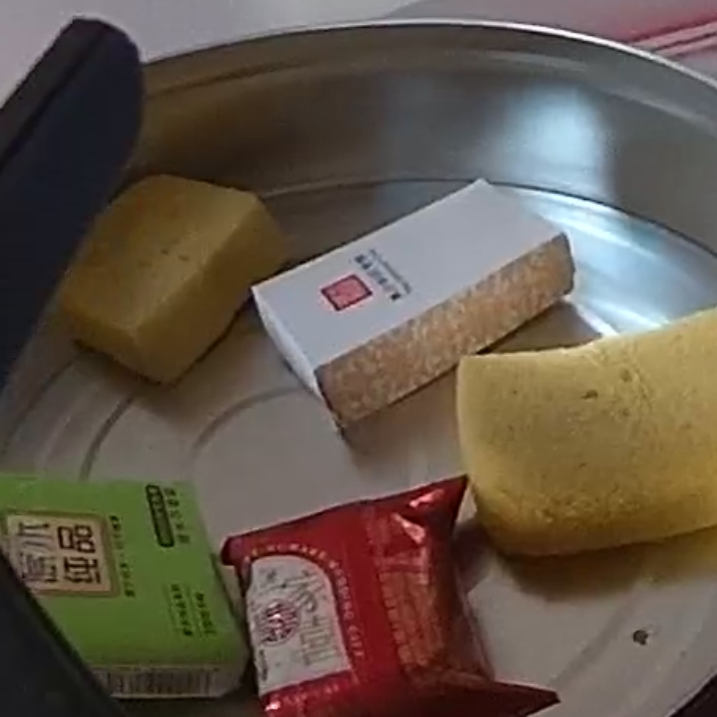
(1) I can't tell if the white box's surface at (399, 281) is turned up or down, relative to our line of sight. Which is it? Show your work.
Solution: Normal (right, down, forward): x=-0.25, y=-0.65, z=-0.72
Result: Up
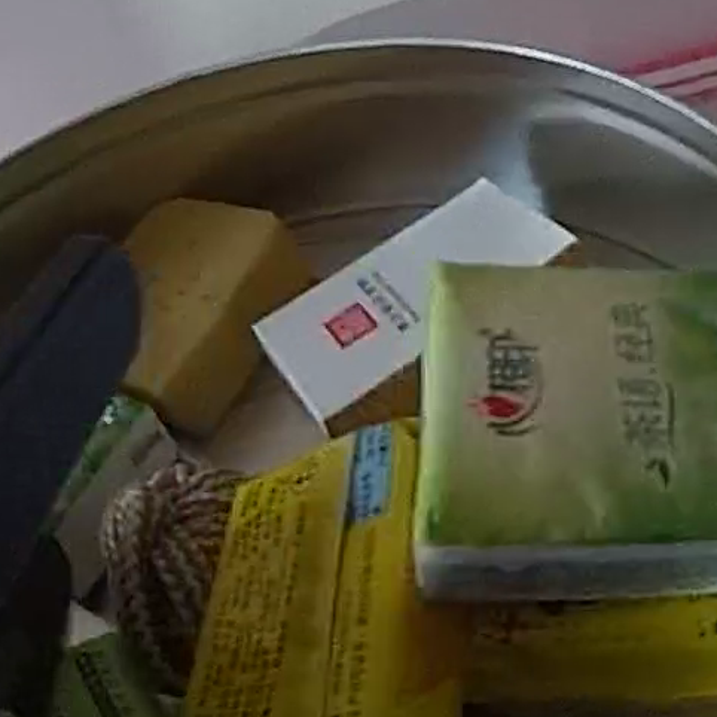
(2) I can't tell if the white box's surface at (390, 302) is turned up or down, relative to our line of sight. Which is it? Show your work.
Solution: Normal (right, down, forward): x=-0.34, y=-0.58, z=-0.74
Result: Up
